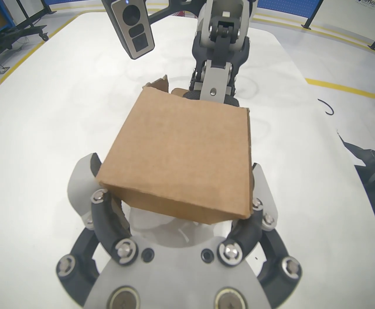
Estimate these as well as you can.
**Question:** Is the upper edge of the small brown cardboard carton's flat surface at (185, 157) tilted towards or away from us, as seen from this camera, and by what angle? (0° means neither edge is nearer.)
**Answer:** Away from us by 30 degrees

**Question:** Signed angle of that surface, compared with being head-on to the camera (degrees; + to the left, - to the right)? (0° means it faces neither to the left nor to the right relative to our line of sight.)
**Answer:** -5

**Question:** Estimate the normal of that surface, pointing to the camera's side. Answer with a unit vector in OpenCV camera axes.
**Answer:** [0.09, -0.51, -0.85]

